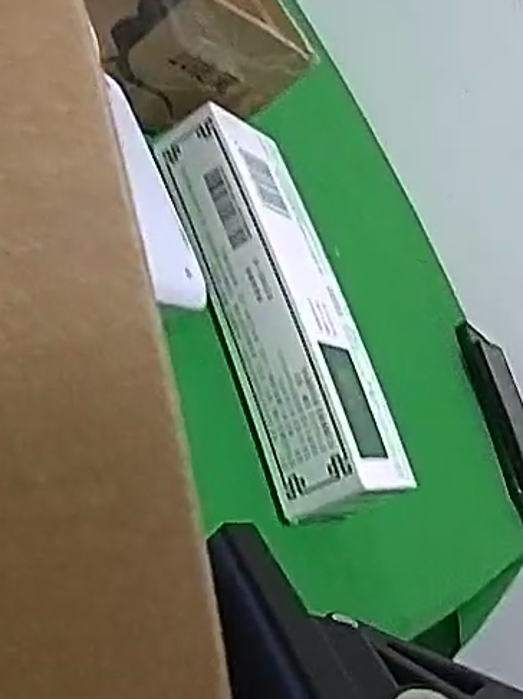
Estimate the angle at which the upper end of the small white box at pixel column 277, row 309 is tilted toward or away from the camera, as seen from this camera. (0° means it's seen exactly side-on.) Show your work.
Ends: upper column 201, row 107; lower column 343, row 515
Axis, lower to upper (right, down, forward): (-0.31, -0.91, 0.29)
Result: away by 20 degrees

